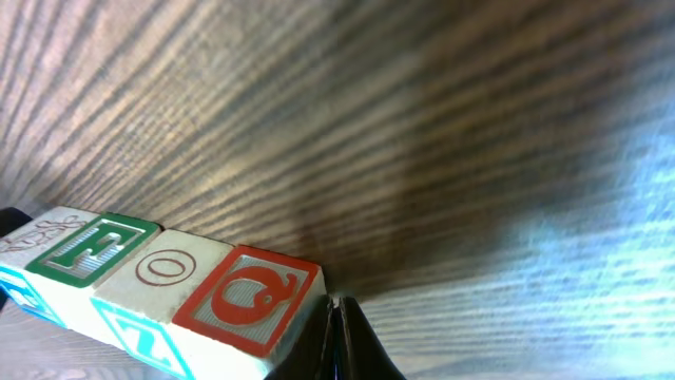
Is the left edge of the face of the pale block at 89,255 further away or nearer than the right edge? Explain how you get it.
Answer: Normal (right, down, forward): x=-0.11, y=-0.82, z=-0.56
Result: Further away
